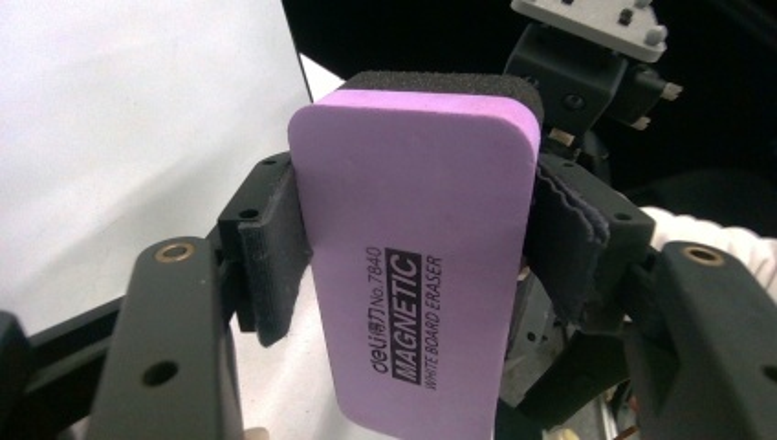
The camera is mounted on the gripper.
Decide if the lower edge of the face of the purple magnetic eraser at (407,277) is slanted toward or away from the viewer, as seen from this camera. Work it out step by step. Normal (right, down, forward): [-0.35, 0.42, -0.84]
Result: Away from the viewer
